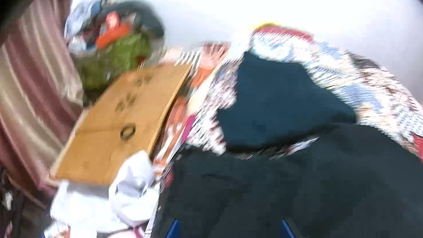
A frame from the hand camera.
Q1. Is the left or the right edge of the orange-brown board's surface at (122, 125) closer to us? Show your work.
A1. Normal (right, down, forward): [-0.09, -0.75, -0.65]
Result: Right

